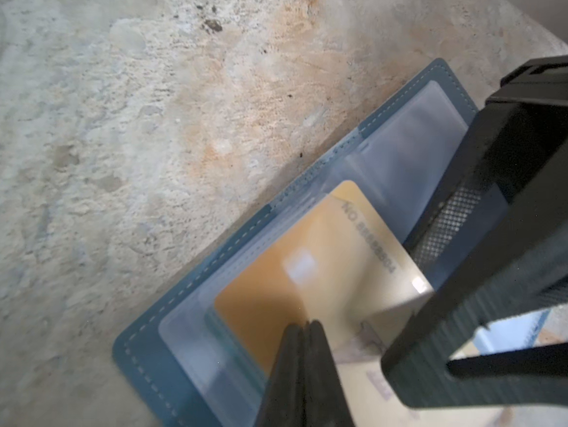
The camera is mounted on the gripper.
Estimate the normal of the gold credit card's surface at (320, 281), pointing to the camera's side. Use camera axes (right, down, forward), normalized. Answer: (0.02, 0.06, -1.00)
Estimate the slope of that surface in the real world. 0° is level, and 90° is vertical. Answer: 19 deg.
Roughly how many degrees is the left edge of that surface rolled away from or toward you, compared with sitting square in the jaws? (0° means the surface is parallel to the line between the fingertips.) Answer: Toward by 3 deg.
